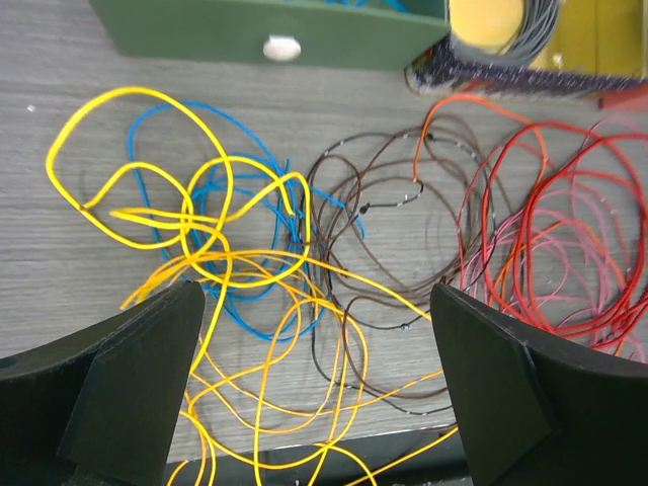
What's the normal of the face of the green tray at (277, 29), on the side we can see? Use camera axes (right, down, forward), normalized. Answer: (0.05, 1.00, 0.03)
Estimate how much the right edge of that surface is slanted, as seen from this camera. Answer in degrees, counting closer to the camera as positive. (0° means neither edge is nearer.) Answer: -4
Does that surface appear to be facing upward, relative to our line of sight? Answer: no
